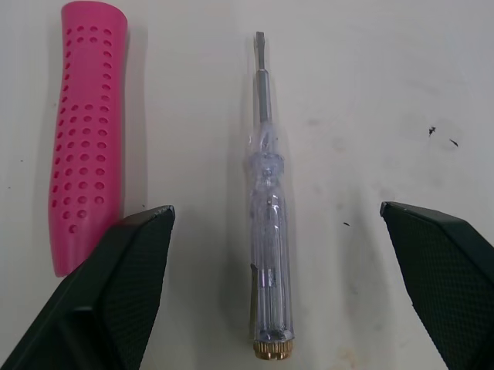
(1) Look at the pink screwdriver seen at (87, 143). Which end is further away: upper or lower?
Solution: upper
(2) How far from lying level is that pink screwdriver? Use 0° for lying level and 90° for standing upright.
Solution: 2 deg
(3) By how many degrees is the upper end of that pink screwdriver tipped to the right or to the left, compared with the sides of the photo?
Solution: 5 deg right
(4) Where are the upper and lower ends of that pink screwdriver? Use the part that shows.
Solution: (100, 2) and (76, 275)
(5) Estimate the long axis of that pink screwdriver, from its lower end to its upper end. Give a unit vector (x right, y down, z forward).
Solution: (-0.10, -0.93, 0.34)
